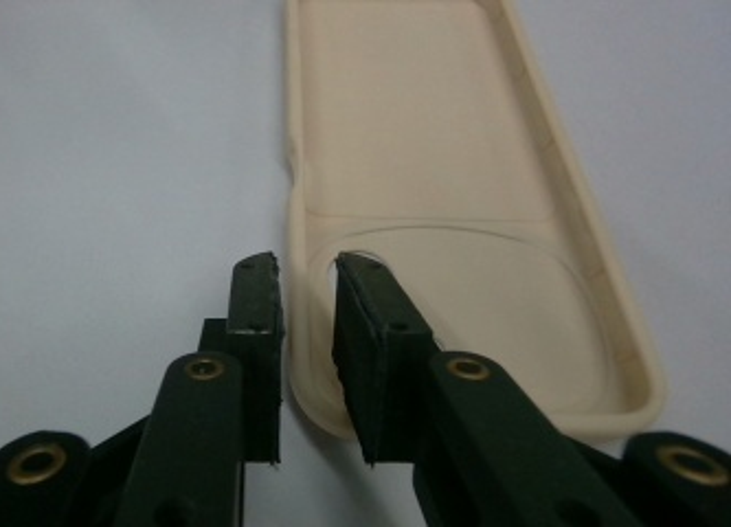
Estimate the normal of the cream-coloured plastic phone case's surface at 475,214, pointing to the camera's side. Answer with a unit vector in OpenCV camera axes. (0.19, -0.48, -0.86)
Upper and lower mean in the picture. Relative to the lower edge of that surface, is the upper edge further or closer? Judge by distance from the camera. further
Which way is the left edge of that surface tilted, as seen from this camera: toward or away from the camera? toward the camera
